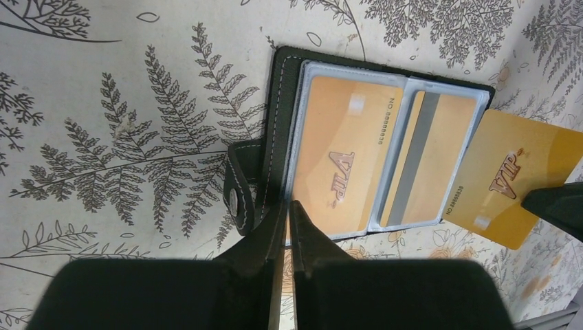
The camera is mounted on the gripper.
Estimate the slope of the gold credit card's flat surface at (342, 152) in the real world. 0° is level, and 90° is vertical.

0°.

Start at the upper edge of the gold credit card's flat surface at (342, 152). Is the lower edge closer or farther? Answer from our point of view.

Farther.

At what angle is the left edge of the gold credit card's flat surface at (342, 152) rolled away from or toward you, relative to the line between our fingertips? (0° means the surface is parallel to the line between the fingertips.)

Toward by 26°.

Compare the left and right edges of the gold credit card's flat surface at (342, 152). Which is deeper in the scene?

Right.

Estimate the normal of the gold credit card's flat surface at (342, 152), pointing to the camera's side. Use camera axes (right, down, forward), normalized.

[0.44, 0.36, -0.82]

